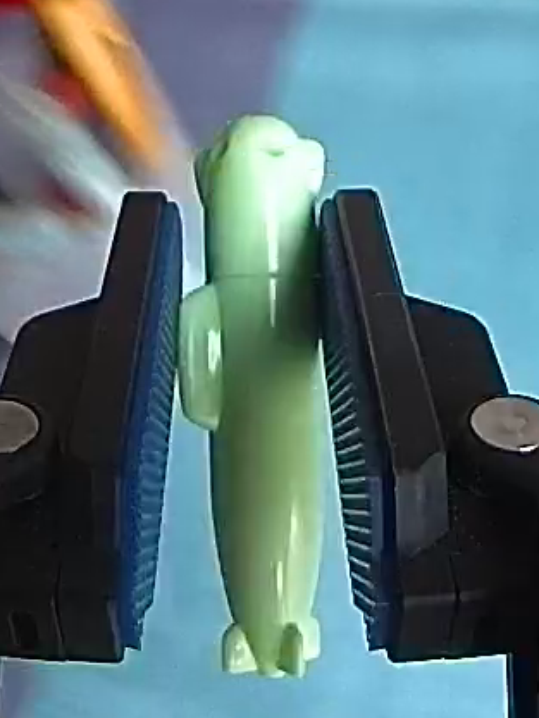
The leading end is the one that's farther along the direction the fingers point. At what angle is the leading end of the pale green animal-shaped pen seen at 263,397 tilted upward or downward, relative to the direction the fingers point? Up by 62 deg.
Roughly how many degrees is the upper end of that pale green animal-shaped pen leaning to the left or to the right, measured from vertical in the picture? Left by 2 deg.
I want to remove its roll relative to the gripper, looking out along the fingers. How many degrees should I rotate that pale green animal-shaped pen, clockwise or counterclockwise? Turn it CW by 2 deg.
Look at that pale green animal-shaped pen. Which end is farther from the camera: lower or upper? Lower.
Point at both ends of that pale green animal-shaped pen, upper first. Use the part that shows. 255,115 and 270,676
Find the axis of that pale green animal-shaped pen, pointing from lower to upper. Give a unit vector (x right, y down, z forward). [-0.03, -0.99, -0.16]
